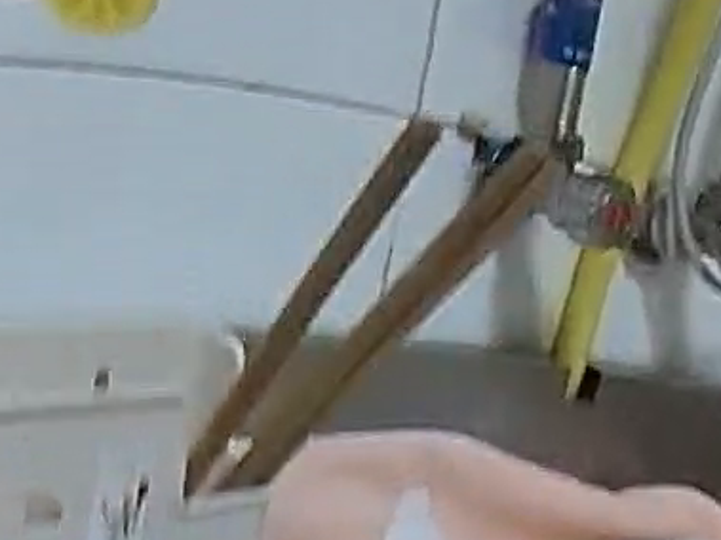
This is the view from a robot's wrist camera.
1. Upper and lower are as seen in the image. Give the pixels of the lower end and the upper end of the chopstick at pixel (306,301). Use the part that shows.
(181,489) and (433,119)
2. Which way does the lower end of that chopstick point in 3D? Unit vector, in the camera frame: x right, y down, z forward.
(-0.52, 0.76, 0.39)
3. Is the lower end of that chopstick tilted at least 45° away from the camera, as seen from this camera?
no
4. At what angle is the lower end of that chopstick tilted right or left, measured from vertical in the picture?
34° left
